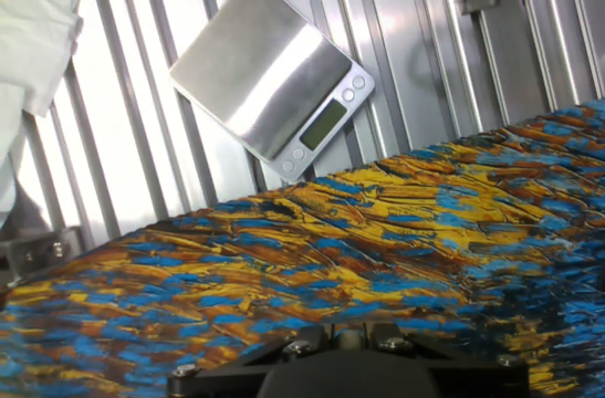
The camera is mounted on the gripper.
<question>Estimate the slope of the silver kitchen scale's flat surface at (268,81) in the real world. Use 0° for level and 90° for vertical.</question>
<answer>2°</answer>
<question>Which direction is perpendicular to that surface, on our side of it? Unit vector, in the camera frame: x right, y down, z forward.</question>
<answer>[-0.07, 0.08, -0.99]</answer>
